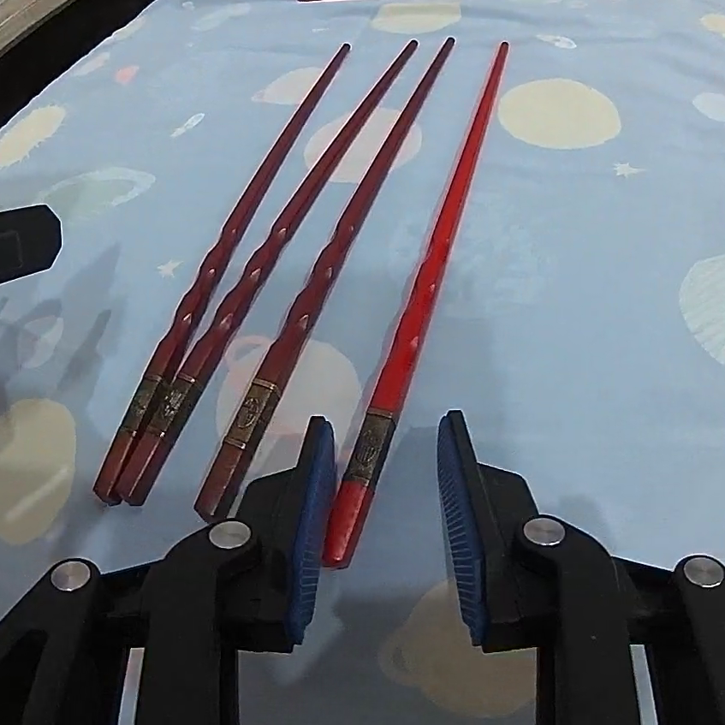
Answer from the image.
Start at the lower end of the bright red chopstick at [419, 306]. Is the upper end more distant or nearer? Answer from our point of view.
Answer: More distant.
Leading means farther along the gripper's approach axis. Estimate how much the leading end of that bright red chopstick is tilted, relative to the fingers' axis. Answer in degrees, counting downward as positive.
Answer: -40
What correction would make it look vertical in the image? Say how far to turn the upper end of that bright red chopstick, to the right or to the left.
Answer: Turn it left by 18°.
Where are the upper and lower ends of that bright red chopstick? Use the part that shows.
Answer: [504, 41] and [329, 568]
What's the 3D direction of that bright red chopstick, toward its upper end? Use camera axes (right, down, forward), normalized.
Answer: (0.32, -0.84, 0.44)
